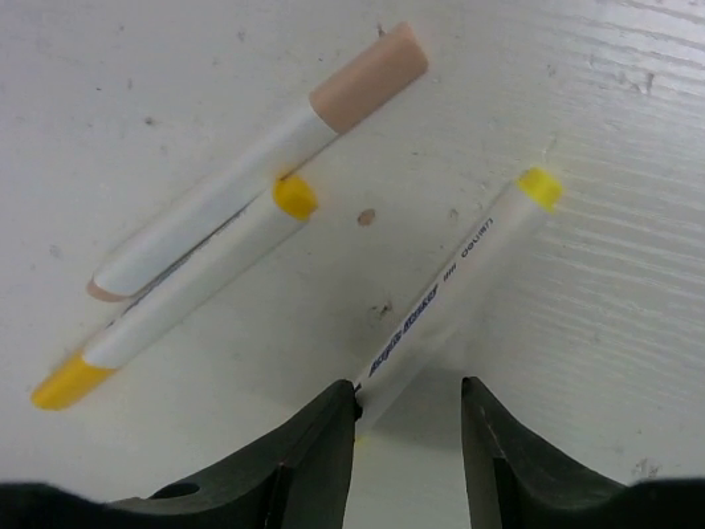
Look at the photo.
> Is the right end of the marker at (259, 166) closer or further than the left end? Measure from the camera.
Closer
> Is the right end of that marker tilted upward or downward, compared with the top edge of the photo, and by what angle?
Up by 38°
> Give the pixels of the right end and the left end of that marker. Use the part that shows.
(419, 42) and (94, 297)
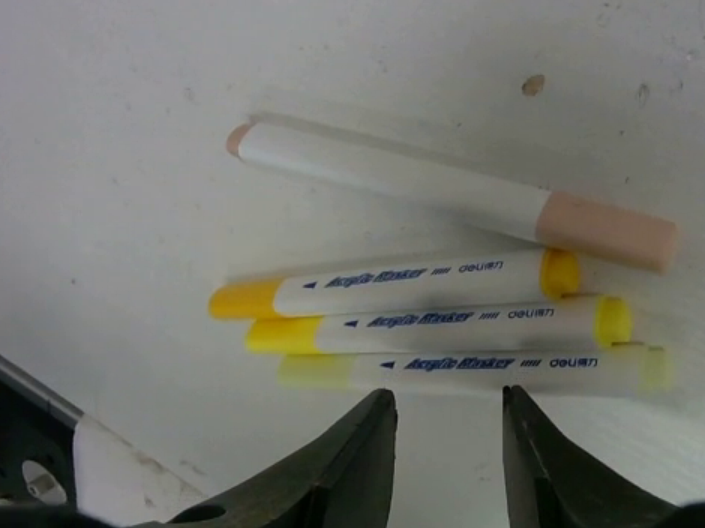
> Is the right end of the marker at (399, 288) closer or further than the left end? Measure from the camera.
Closer
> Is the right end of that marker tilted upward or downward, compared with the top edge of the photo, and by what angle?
Up by 5°
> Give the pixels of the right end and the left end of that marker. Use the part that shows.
(578, 272) and (208, 305)
